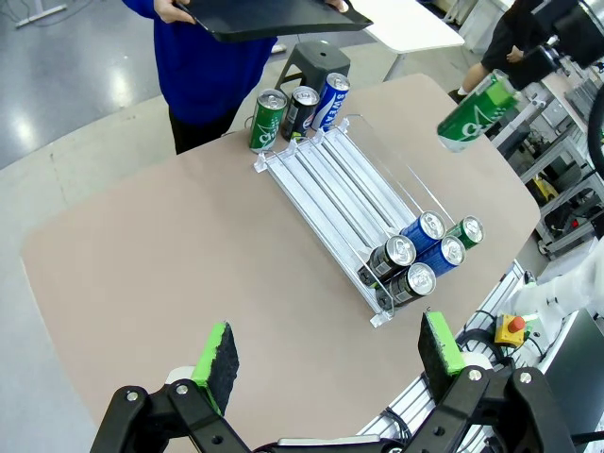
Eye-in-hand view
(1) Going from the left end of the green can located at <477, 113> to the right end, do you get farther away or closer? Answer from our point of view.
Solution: closer
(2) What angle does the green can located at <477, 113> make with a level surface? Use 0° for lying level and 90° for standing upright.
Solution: 81 deg
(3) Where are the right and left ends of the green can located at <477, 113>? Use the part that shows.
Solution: <512, 83> and <442, 142>
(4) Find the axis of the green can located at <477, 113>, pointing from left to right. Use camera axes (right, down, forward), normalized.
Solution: (0.24, -0.27, -0.93)
